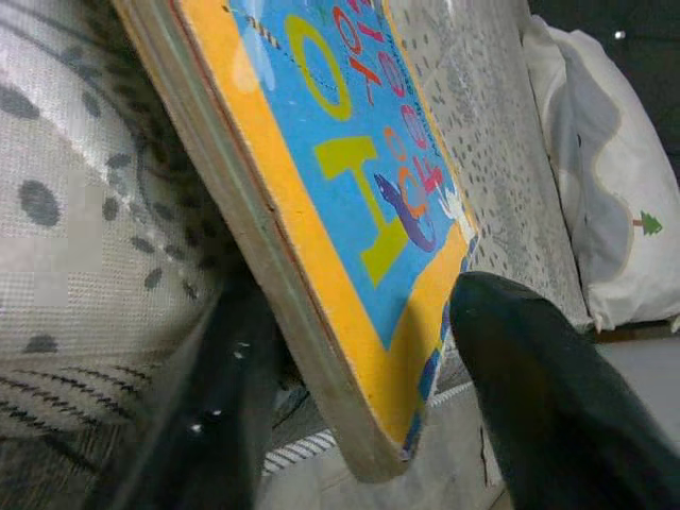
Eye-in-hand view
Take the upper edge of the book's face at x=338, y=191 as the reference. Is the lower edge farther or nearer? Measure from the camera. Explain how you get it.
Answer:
Normal (right, down, forward): [0.83, -0.32, -0.45]
Result: nearer
